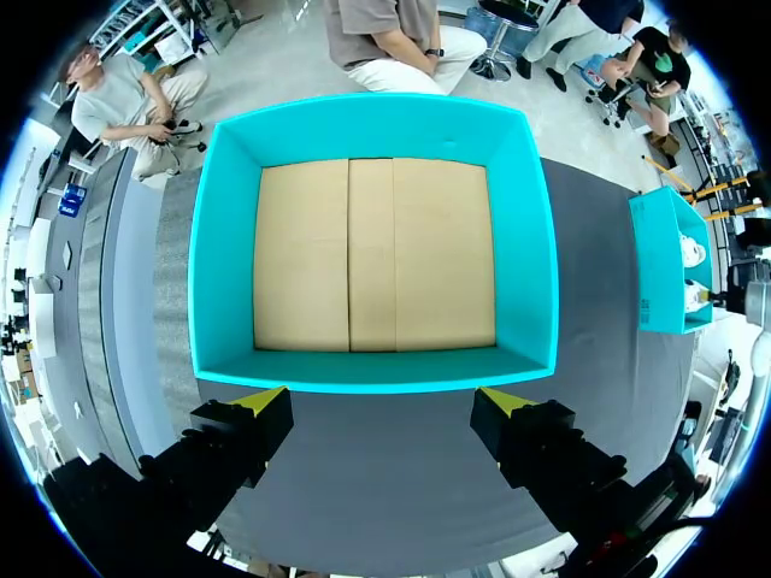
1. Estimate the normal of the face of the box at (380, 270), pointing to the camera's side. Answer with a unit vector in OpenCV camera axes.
(0.02, -0.03, -1.00)
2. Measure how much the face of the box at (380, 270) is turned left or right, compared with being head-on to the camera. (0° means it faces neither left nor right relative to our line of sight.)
0°.
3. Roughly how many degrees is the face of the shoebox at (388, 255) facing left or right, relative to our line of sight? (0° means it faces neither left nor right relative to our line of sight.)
Right by 2°.
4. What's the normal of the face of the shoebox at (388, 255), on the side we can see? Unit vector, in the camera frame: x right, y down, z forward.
(0.02, -0.03, -1.00)
